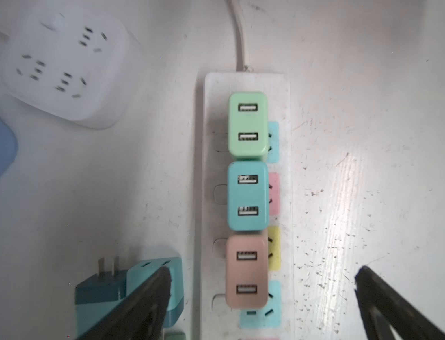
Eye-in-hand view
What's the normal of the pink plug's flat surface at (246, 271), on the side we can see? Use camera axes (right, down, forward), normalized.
[-0.19, -0.05, -0.98]
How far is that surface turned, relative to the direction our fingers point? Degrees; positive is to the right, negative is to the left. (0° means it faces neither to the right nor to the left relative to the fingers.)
0
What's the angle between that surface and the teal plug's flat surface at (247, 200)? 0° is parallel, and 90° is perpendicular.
3°.
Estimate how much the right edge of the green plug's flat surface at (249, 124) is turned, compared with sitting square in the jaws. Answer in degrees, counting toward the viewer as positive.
-1
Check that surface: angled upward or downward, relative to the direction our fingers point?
Upward.
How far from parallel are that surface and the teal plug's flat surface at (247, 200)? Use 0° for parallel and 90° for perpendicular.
2°.
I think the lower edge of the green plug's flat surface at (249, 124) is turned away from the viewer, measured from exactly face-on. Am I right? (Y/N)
N
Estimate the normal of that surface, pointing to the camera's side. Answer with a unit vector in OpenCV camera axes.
[-0.17, -0.10, -0.98]
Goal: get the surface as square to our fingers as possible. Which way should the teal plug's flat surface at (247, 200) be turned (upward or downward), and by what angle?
Turn it downward by 33°.
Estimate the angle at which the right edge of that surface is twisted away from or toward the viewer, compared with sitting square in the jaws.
Away from the viewer by 3°.
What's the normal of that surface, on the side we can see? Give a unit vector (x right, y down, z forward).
[-0.15, -0.09, -0.99]
